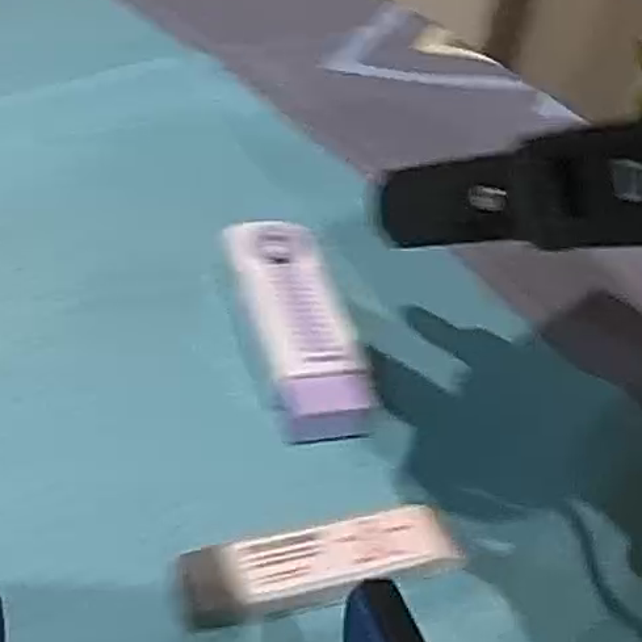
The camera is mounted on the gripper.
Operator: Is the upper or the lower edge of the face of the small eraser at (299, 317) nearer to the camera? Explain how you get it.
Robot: Normal (right, down, forward): x=0.14, y=-0.71, z=-0.69
Result: lower
